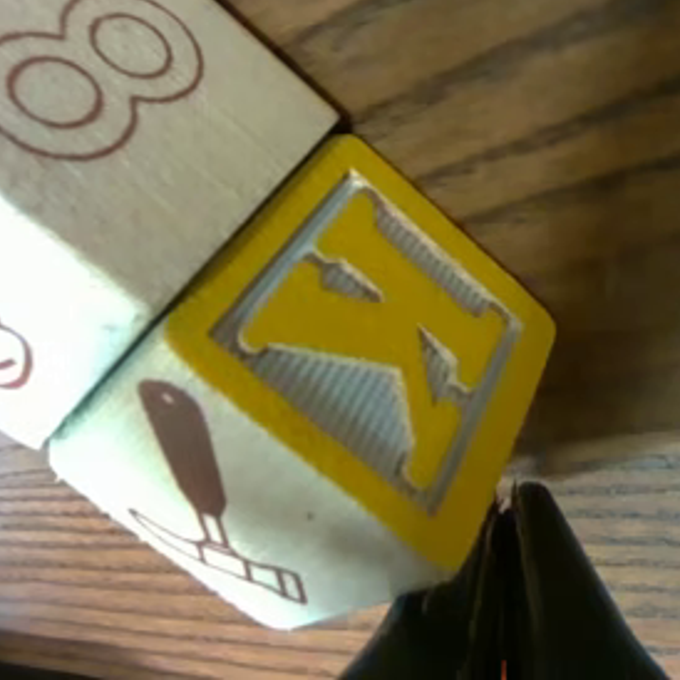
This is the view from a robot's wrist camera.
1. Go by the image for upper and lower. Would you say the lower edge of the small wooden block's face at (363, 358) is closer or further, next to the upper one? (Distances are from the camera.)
closer
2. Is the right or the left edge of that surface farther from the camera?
right
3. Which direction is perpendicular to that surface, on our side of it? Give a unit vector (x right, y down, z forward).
x=0.50, y=-0.28, z=-0.82
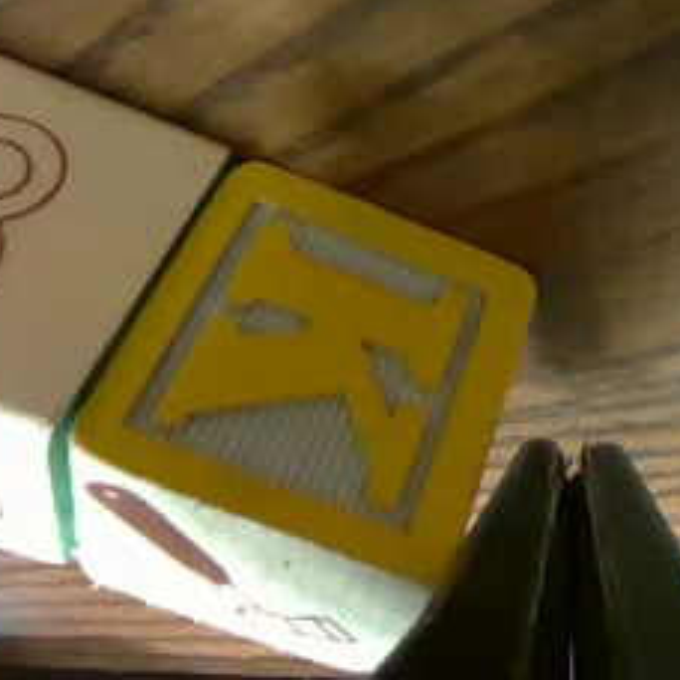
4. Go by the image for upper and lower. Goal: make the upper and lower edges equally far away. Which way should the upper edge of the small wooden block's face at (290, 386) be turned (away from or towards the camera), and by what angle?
turn it 20° towards the camera
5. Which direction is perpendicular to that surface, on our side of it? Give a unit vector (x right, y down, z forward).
x=0.12, y=-0.39, z=-0.91
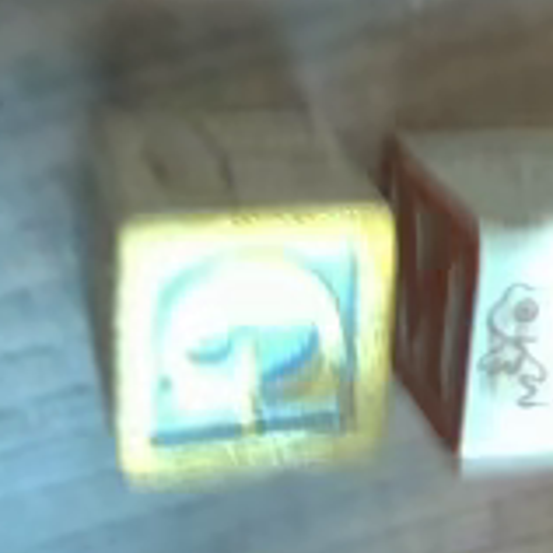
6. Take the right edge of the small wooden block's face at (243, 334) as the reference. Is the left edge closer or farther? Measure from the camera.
closer
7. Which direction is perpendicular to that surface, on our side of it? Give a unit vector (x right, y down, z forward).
x=0.24, y=0.44, z=-0.87
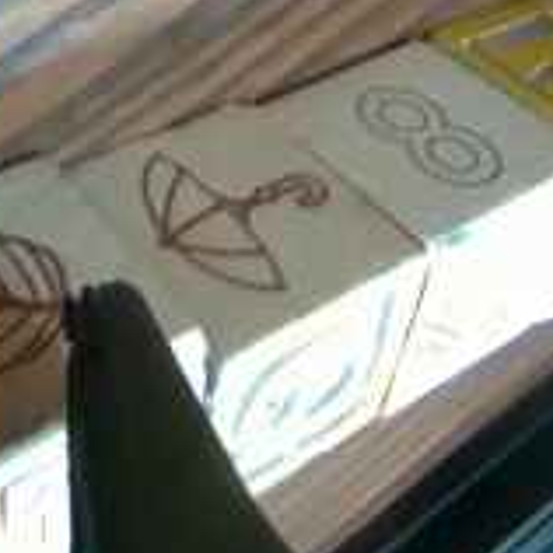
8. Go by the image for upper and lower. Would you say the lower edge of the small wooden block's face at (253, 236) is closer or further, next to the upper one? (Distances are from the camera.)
closer
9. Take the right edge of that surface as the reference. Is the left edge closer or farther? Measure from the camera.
closer
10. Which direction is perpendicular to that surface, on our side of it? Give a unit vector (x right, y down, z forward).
x=0.27, y=-0.62, z=-0.74
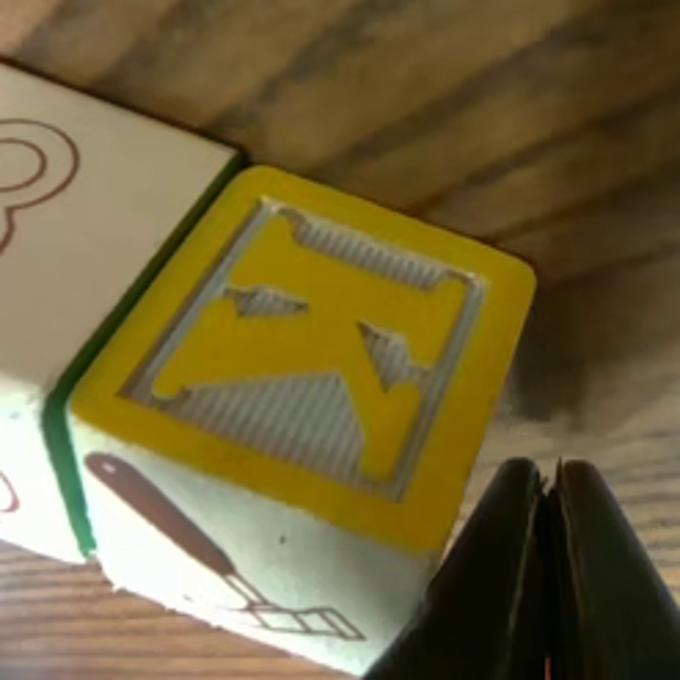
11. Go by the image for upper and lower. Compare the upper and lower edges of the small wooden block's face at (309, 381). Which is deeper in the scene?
upper
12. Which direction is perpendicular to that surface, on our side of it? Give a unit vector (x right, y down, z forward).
x=0.02, y=-0.46, z=-0.89
